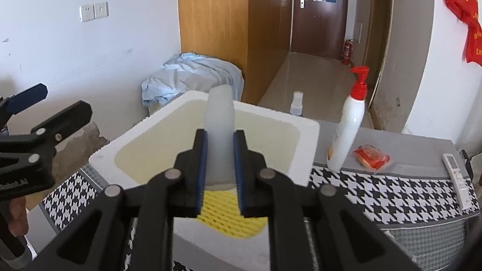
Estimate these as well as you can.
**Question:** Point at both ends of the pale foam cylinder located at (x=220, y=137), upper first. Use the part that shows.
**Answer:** (x=218, y=85) and (x=222, y=190)

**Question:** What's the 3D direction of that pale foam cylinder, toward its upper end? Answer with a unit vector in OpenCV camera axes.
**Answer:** [-0.10, -0.75, 0.66]

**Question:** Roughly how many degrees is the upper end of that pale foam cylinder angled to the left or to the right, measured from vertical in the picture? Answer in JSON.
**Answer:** {"direction": "left", "degrees": 2}

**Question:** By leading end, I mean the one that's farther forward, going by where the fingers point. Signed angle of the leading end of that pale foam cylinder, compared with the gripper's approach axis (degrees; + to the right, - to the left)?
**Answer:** -2

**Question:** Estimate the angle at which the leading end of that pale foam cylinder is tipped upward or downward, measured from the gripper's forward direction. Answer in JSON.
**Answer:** {"direction": "up", "degrees": 19}

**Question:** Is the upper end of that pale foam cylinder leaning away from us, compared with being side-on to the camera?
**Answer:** Yes

